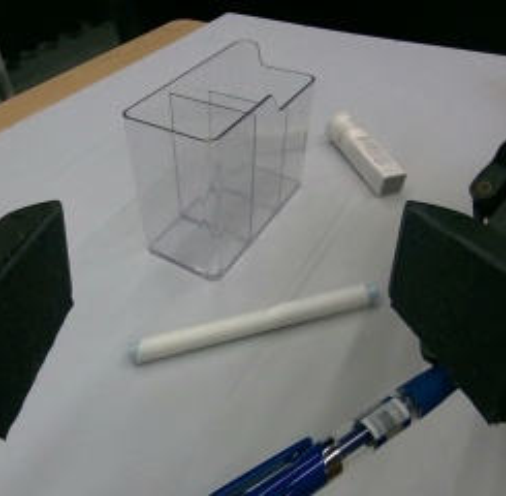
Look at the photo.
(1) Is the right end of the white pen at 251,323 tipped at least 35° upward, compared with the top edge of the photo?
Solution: Nope
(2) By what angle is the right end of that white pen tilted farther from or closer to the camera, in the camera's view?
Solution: 13° farther
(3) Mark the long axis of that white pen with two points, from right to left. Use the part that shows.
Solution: 379,290 and 128,353
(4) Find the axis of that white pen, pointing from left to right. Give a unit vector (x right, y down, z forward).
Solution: (0.94, -0.22, 0.25)
